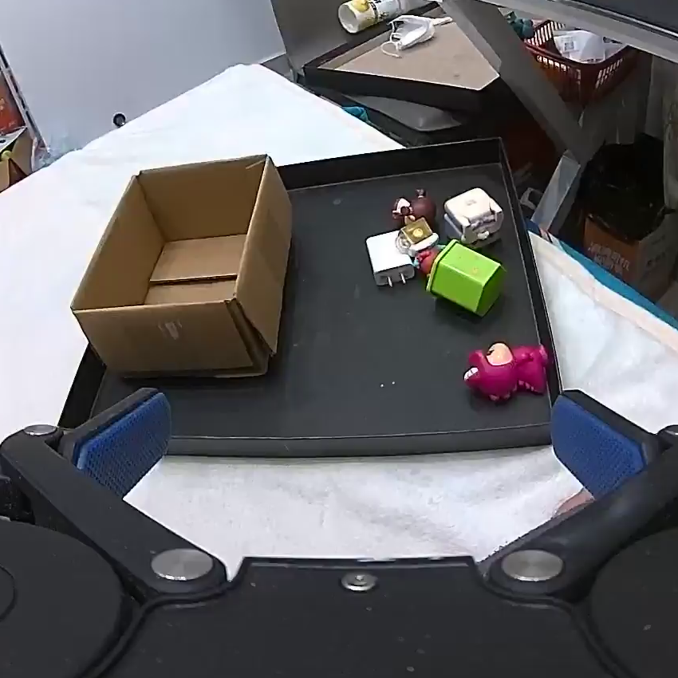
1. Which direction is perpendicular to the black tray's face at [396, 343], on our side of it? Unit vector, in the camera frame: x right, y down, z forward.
x=-0.20, y=-0.61, z=-0.77
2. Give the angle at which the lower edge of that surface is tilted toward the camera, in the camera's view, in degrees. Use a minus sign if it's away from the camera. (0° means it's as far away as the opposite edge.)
37
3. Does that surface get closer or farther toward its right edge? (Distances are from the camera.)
closer
